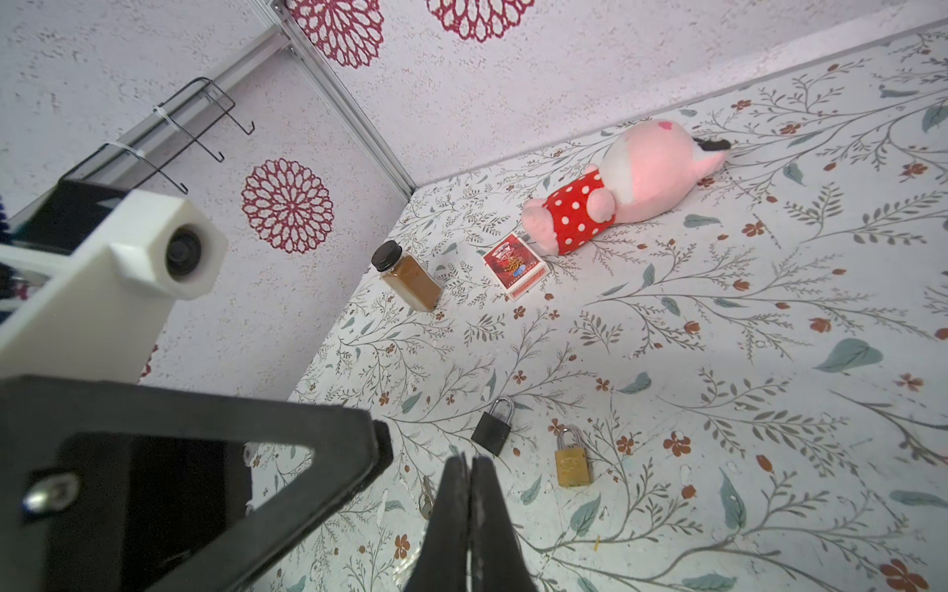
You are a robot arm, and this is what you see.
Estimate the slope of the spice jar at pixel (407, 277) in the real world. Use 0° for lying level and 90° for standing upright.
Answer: 86°
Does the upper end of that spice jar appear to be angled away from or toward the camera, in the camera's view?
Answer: toward
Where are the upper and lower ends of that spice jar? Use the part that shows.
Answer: (379, 247) and (434, 307)
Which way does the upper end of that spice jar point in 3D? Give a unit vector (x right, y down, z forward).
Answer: [-0.52, -0.63, -0.58]
